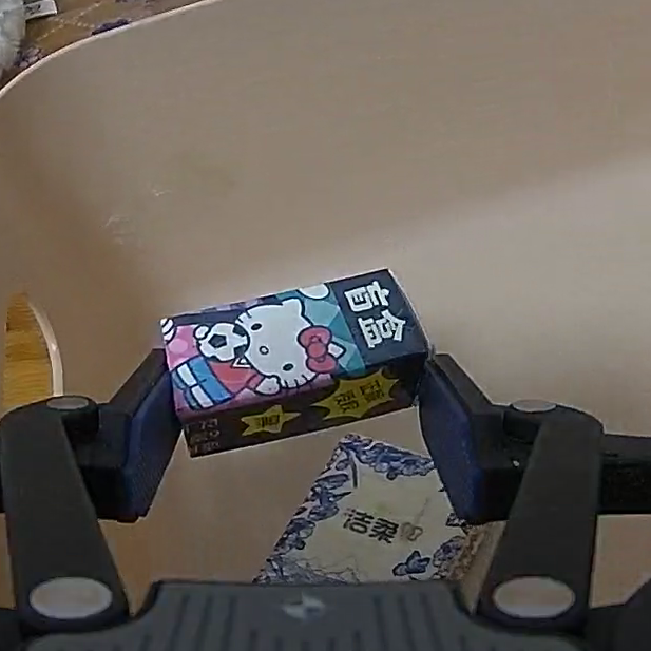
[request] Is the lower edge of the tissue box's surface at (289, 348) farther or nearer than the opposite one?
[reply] Nearer
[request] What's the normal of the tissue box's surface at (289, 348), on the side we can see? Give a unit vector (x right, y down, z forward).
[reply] [0.04, -0.59, -0.80]
